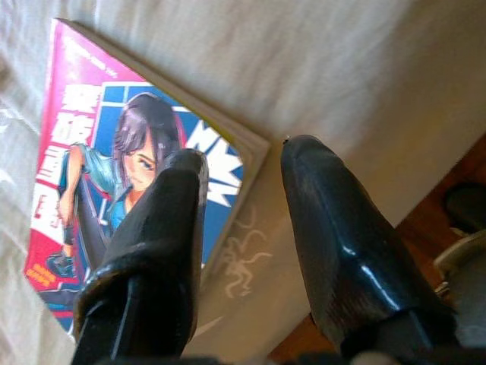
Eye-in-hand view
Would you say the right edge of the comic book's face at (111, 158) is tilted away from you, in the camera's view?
No.
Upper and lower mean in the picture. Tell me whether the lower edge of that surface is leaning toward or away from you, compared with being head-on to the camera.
Away from me.
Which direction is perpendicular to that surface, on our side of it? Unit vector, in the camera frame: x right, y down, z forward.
[-0.48, 0.20, -0.86]
